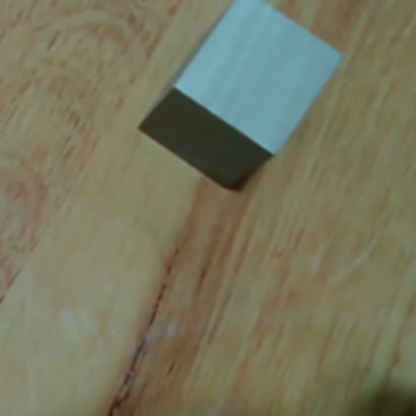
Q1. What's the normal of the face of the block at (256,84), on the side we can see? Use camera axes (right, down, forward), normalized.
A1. (0.35, -0.21, -0.91)

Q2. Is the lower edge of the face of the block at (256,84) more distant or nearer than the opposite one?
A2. nearer

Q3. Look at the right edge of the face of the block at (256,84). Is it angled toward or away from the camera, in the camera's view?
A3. away from the camera

